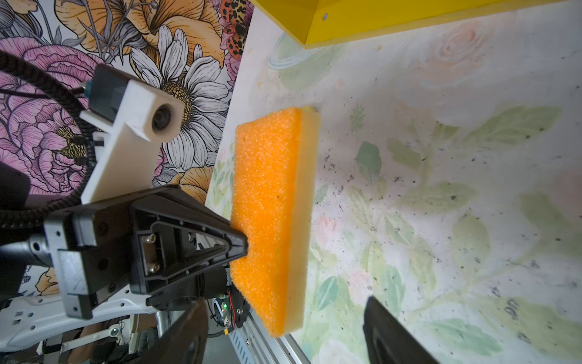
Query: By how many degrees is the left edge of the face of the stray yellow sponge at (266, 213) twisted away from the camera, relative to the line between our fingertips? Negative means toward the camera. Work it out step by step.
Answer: Normal (right, down, forward): (-0.74, -0.05, -0.68)
Line between the fingertips: (1.00, 0.00, 0.04)
Result: 49
